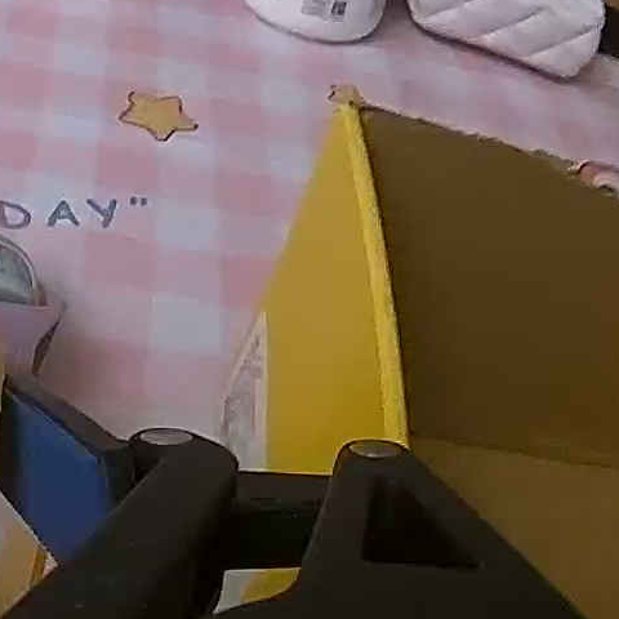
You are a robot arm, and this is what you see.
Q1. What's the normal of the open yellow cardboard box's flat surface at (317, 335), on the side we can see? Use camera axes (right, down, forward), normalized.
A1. (-0.94, -0.20, -0.29)

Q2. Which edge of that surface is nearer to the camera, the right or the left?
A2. Right.

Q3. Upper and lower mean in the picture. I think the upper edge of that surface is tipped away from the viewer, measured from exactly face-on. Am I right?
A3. Yes.

